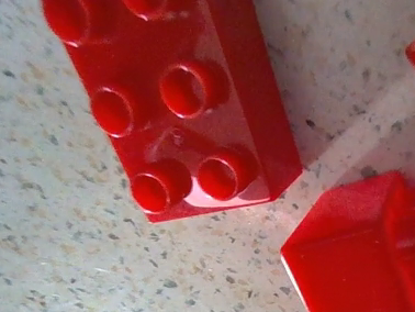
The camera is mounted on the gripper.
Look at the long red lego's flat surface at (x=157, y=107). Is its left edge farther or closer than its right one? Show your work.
Normal (right, down, forward): [-0.42, 0.28, -0.86]
Result: Farther.
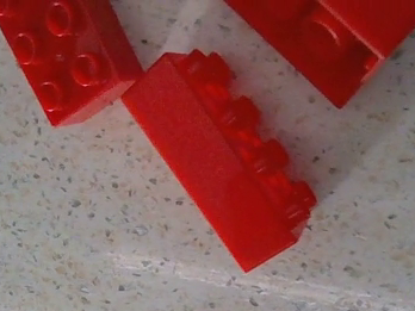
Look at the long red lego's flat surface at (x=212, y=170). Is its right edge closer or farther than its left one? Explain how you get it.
Normal (right, down, forward): [-0.28, 0.12, -0.95]
Result: Closer.
